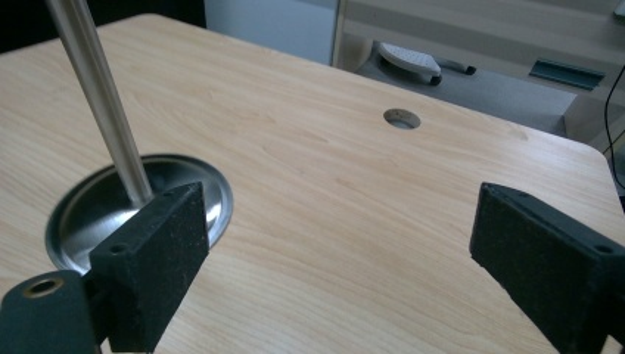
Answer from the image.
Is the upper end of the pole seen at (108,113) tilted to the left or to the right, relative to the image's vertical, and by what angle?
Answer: 21° left
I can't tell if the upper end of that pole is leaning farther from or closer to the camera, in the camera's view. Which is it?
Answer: closer
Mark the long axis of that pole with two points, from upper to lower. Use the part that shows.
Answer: (64,0) and (145,207)
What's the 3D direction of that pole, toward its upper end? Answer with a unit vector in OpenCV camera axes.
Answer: (0.07, -0.75, -0.66)
